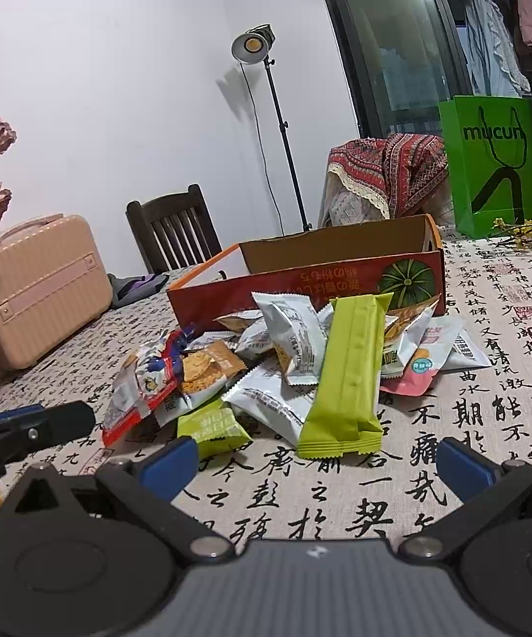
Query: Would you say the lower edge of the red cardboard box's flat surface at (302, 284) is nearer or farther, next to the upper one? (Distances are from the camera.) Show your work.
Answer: Normal (right, down, forward): [-0.32, 0.47, -0.82]
Result: Farther.
